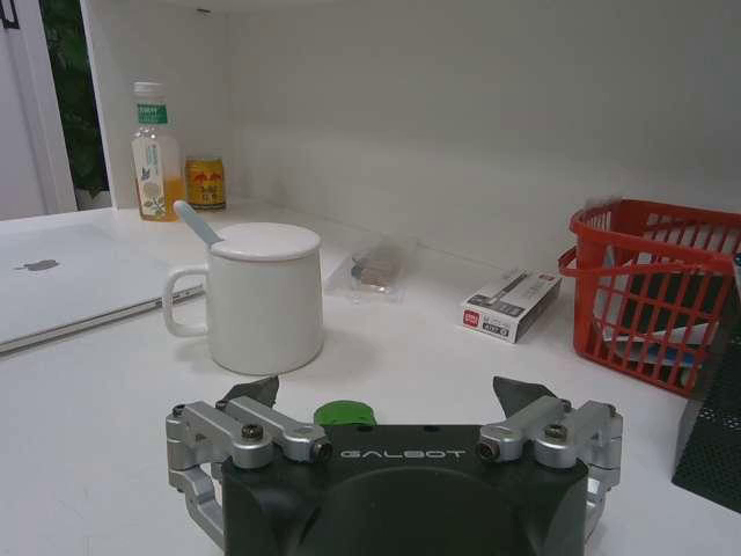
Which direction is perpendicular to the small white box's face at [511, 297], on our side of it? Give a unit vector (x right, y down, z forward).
x=0.06, y=-0.93, z=-0.37

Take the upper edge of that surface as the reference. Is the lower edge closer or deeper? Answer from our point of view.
Closer

